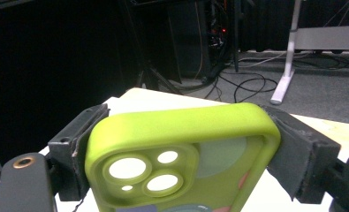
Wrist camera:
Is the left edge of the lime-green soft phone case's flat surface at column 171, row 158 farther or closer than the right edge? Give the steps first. Normal (right, down, forward): [0.21, 0.56, -0.80]
Result: Closer.
